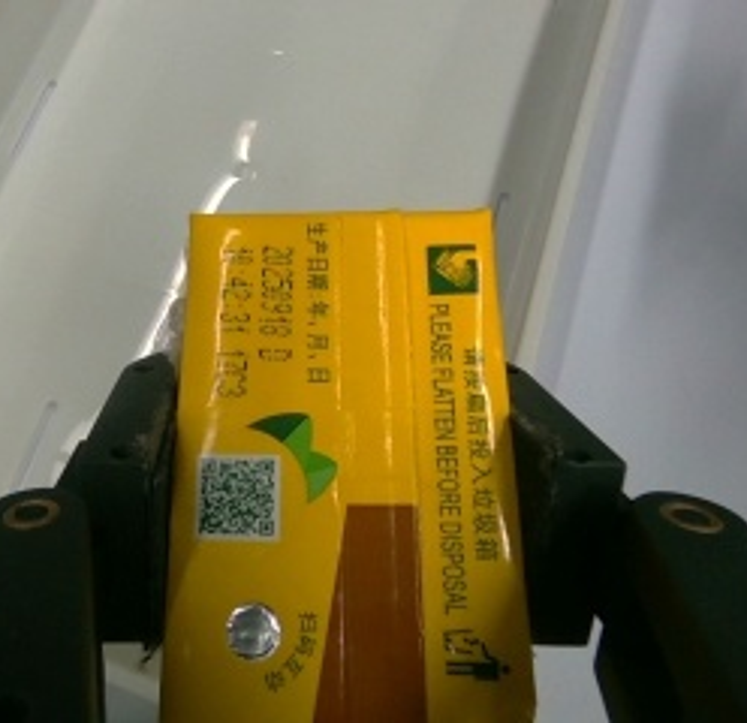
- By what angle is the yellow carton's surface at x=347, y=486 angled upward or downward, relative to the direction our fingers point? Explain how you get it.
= Normal (right, down, forward): (0.14, -0.33, -0.93)
Fingers: (-0.16, -0.30, 0.94)
Result: Up by 37°.
